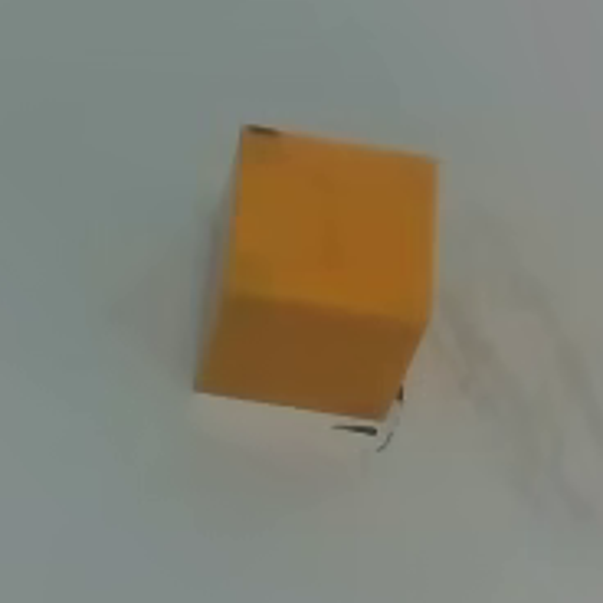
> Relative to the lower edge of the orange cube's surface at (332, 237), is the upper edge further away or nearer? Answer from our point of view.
further away
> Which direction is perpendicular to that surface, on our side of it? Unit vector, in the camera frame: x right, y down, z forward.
(0.12, -0.54, -0.83)
